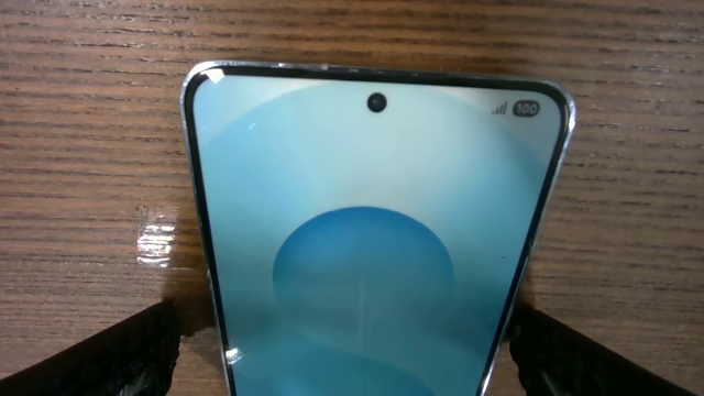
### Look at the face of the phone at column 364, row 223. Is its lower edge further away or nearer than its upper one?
further away

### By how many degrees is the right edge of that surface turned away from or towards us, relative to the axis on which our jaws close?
0°

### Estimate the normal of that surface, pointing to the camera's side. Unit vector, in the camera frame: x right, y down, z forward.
x=0.00, y=0.42, z=-0.91

